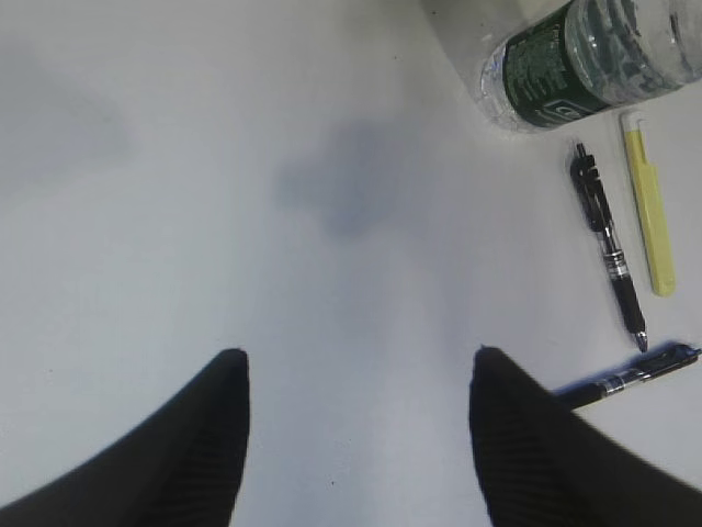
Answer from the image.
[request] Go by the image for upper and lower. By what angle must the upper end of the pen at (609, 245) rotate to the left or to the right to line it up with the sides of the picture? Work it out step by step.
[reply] Ends: upper (574, 145); lower (645, 351)
Result: Turn it to the right by 19°.
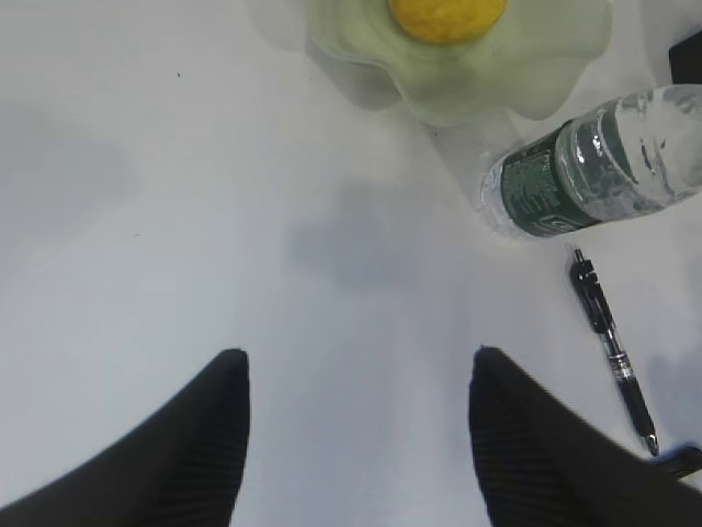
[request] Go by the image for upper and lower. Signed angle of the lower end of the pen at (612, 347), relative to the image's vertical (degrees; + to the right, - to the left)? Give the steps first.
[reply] Ends: lower (655, 456); upper (574, 250)
Result: 21
